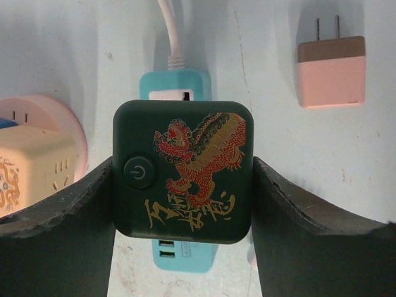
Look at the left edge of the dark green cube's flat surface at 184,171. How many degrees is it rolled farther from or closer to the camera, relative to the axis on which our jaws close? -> 6° farther
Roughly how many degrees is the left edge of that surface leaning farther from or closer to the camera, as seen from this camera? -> 7° farther
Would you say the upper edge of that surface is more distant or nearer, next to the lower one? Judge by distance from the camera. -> Nearer
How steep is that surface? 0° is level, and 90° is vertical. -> 10°
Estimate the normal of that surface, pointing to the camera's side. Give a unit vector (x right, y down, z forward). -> x=-0.07, y=0.10, z=-0.99
